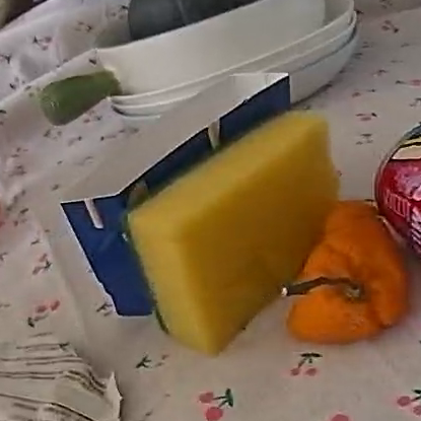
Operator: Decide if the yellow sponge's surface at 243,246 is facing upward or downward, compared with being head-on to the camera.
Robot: down
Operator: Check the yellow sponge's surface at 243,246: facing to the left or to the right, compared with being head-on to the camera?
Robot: right
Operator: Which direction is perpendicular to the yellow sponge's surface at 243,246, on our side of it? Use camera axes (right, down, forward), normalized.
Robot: (0.68, 0.25, -0.69)
